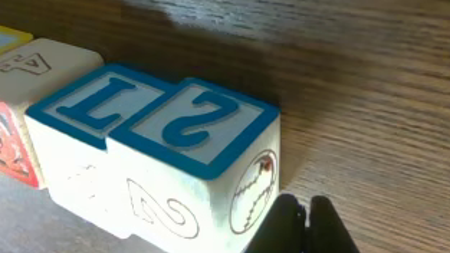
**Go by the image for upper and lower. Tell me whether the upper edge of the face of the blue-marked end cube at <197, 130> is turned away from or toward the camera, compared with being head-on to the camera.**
away from the camera

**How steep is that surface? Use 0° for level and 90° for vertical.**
90 deg

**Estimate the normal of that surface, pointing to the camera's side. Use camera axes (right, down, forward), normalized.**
(-0.06, -0.78, -0.62)

